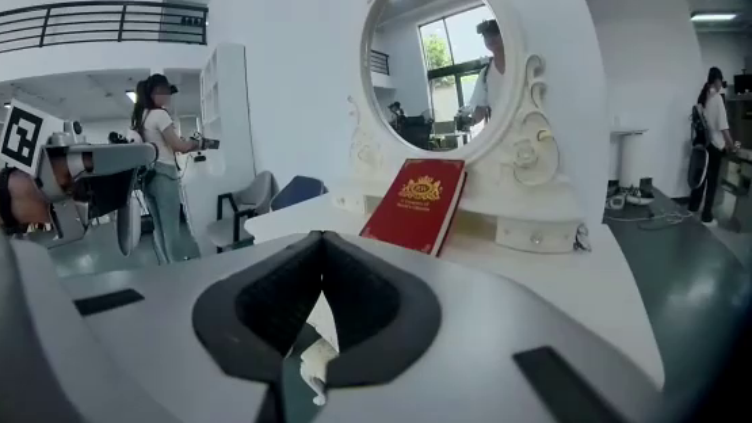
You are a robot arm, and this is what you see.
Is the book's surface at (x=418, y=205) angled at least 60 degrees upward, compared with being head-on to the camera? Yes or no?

No.

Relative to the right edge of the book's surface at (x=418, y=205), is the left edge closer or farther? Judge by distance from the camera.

Farther.

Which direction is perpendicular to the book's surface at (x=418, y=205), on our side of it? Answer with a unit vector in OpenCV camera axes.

(-0.39, -0.61, -0.69)

